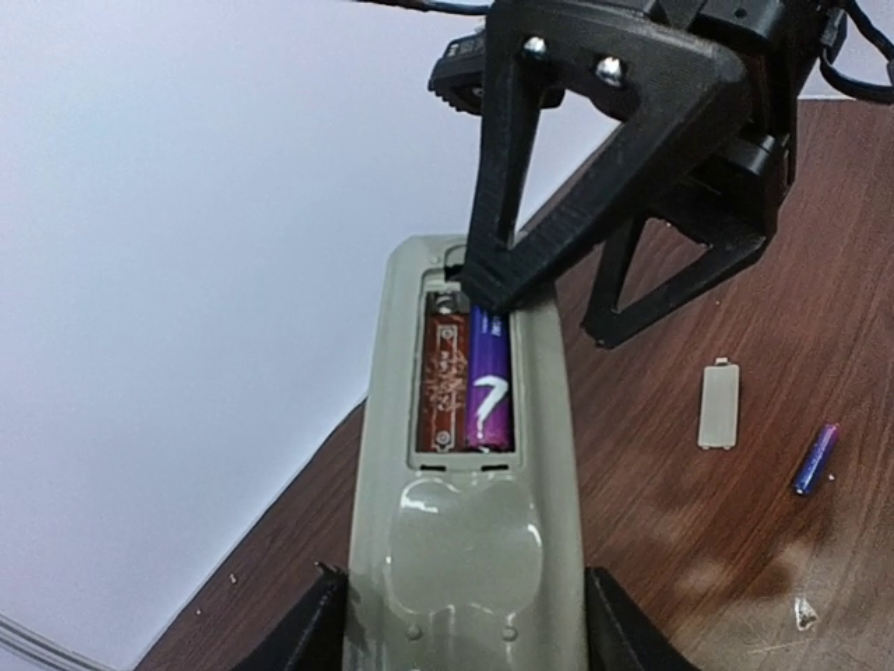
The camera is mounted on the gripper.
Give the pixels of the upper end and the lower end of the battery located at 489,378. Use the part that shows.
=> 489,304 and 488,452
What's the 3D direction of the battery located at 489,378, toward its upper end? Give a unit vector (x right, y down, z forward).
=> (0.05, -0.82, 0.57)
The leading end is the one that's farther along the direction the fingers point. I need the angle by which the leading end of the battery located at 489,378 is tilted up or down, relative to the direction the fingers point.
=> Up by 33 deg
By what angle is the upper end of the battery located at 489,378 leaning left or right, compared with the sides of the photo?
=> 0 deg
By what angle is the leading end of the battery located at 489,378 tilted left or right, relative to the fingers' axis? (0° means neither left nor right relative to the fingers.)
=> Right by 2 deg
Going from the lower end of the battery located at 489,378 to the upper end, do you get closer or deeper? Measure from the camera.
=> Deeper
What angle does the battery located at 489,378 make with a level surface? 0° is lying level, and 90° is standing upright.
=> 12 deg
